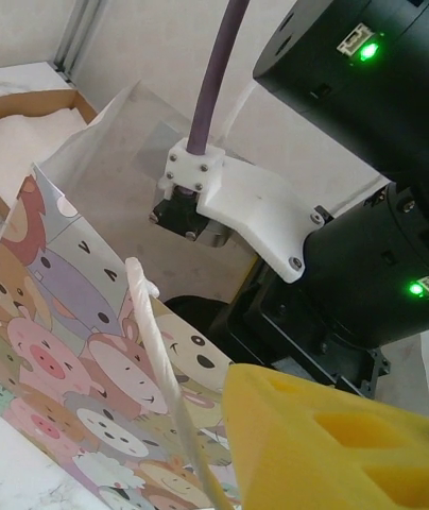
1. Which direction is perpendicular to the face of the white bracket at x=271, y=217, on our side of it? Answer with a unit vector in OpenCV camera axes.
[0.58, -0.54, -0.61]
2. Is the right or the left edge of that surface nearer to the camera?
The left edge
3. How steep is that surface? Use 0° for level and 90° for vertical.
2 degrees
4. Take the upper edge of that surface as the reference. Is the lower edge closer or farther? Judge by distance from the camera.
Closer
